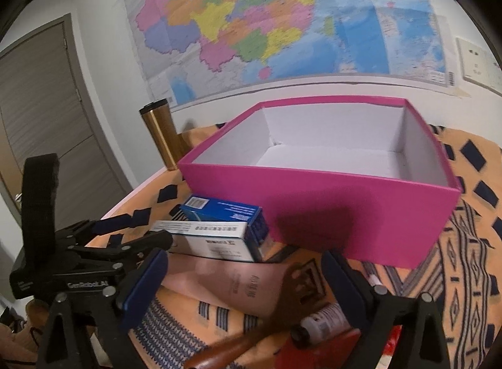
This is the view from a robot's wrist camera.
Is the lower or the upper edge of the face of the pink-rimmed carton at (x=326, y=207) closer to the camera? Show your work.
Normal (right, down, forward): [-0.48, 0.62, -0.63]
Result: the upper edge
